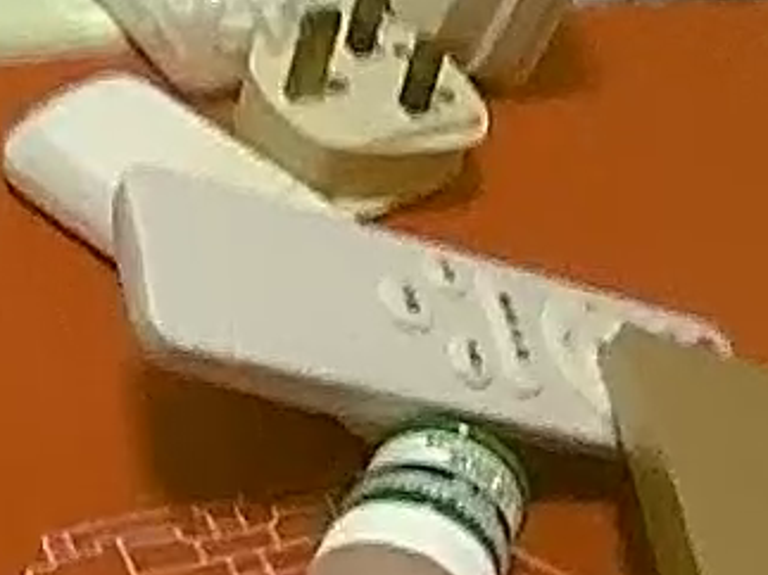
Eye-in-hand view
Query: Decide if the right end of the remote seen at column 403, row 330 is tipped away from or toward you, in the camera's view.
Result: Away from me
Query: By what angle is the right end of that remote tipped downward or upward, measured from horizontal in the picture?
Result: Downward by 15°
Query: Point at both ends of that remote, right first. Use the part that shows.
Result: column 704, row 413 and column 101, row 248
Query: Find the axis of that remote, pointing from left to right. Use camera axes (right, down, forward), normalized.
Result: (0.82, 0.23, 0.52)
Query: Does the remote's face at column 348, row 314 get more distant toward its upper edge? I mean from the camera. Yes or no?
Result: Yes
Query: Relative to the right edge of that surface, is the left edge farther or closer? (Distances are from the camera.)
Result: Closer
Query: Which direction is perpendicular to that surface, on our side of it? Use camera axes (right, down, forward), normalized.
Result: (0.54, -0.59, -0.60)
